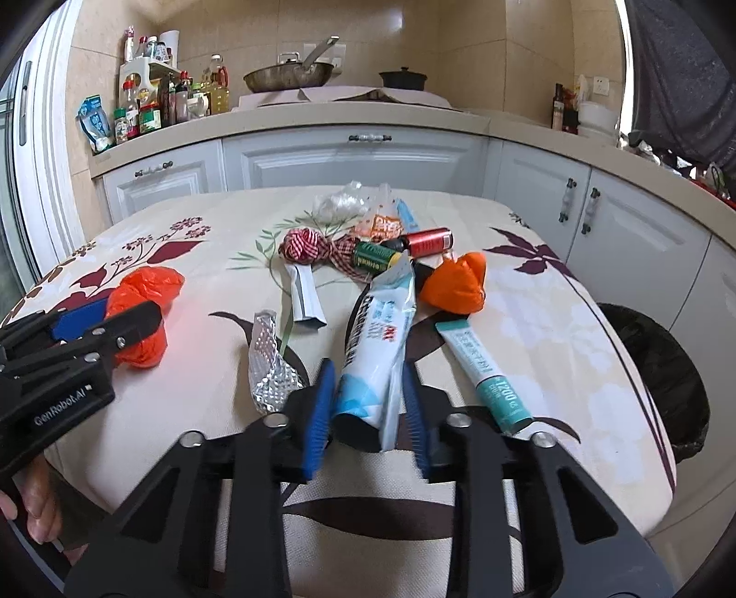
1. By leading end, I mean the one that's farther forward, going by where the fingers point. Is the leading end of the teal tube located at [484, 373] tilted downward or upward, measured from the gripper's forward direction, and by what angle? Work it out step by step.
Ends: upper [447, 316]; lower [519, 432]
Axis, lower to upper (right, down, forward): x=-0.12, y=-0.46, z=0.88
Fingers: x=0.00, y=-0.26, z=0.96
Result: upward by 13 degrees
